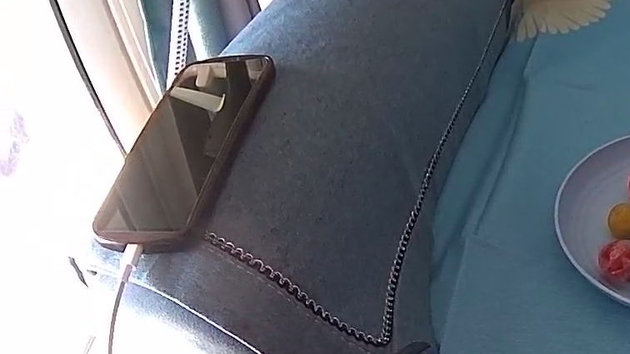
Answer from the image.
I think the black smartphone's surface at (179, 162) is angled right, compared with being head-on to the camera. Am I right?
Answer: No.
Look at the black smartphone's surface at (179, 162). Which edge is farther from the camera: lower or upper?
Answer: Upper.
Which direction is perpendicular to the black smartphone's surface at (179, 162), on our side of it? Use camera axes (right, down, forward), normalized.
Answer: [-0.20, -0.73, -0.66]
